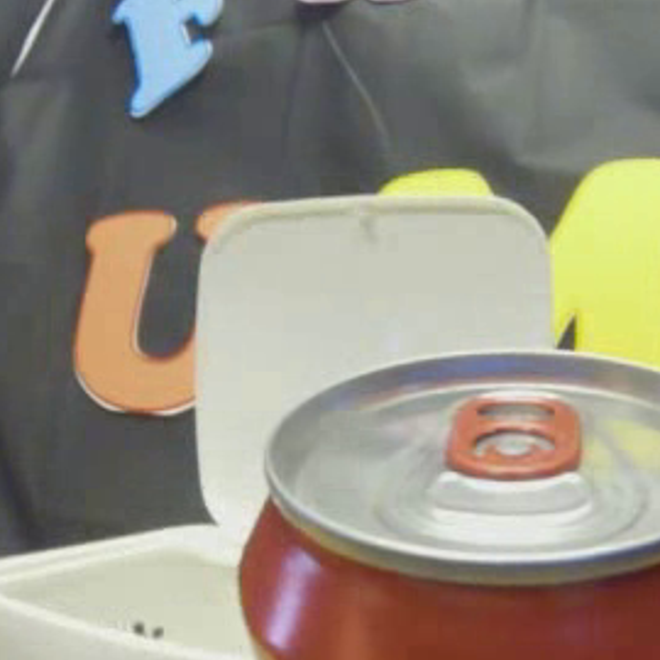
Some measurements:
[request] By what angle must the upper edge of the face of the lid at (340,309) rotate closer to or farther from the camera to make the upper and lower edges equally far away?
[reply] Turn it closer to the camera by 3°
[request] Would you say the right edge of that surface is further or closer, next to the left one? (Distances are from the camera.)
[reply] Closer
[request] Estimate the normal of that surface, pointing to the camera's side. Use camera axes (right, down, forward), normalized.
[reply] [-0.40, -0.03, -0.92]
